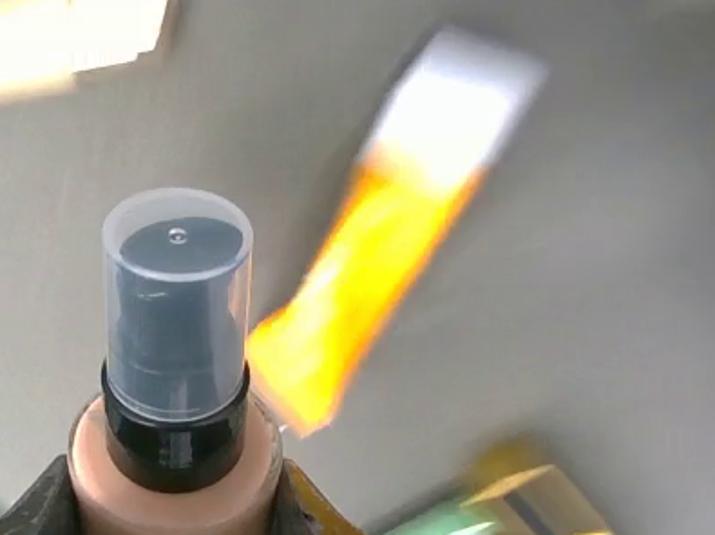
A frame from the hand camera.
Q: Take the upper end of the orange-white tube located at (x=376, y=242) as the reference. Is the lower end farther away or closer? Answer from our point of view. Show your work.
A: Ends: lower (x=269, y=414); upper (x=501, y=41)
Axis, upper to lower (right, down, forward): [-0.51, 0.84, 0.19]
Result: farther away
